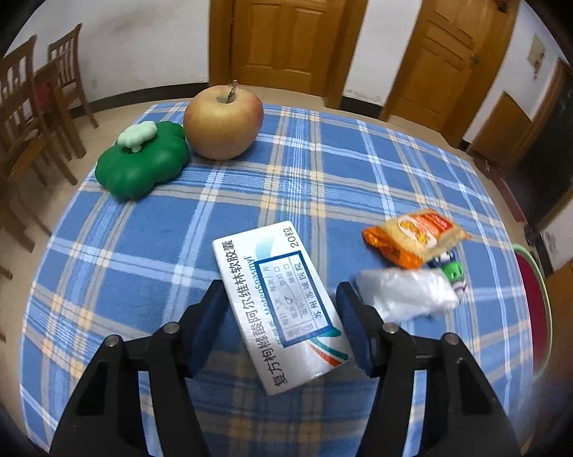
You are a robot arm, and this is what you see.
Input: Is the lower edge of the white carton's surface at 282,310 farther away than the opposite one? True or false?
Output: false
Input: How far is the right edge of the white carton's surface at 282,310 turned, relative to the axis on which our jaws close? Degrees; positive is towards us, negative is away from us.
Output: -7
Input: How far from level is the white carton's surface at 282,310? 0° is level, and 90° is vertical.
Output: 1 deg
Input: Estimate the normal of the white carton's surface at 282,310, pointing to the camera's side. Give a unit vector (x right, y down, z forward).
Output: (0.14, -0.56, -0.82)
